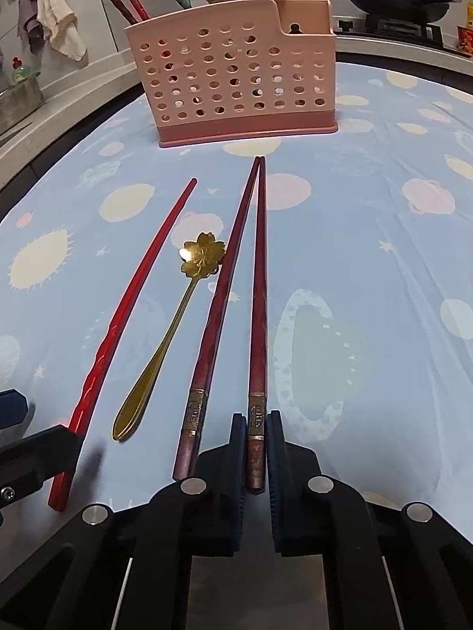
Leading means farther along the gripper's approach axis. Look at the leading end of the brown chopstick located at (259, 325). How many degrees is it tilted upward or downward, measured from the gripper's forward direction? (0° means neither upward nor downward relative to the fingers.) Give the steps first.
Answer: Ends: upper (262, 157); lower (255, 494)
Axis, lower to upper (right, down, forward): x=0.06, y=-0.82, z=0.58
Fingers: x=0.06, y=-0.16, z=0.98
Result: 45° upward
